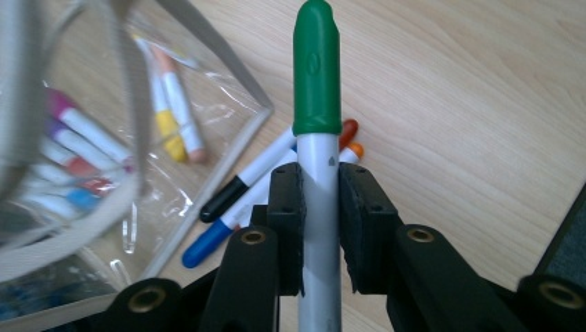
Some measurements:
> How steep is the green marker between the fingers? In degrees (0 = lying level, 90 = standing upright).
8 deg
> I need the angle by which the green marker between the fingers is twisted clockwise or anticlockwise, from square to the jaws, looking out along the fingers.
1 deg anticlockwise
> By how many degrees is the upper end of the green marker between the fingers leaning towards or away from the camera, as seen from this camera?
5 deg away
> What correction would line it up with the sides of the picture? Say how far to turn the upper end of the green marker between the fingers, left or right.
turn it 1 deg right
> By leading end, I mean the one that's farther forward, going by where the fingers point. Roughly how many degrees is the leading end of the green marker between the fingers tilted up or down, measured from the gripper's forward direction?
68 deg up
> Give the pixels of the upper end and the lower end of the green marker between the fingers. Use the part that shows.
316,0 and 323,330
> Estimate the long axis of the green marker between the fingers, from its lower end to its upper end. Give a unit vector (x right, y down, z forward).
(-0.02, -1.00, 0.07)
